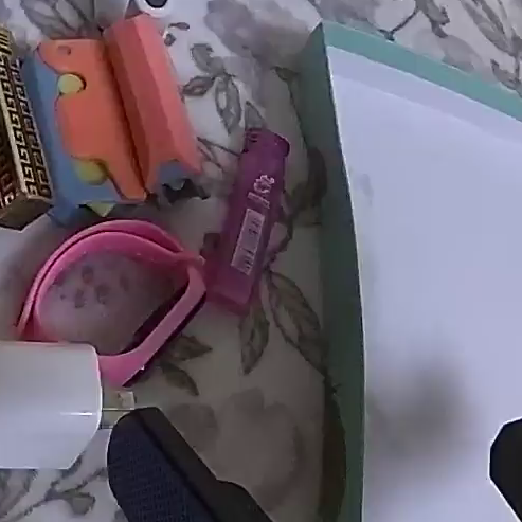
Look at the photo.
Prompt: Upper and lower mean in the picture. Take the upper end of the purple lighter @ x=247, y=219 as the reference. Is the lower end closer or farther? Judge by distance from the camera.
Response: Closer.

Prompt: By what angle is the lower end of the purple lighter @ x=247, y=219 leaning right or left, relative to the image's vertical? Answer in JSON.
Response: {"direction": "left", "degrees": 17}

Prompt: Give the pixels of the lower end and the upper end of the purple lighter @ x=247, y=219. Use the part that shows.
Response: x=218, y=307 and x=271, y=130

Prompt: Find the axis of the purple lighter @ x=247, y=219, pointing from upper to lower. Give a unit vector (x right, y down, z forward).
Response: [-0.26, 0.82, -0.52]

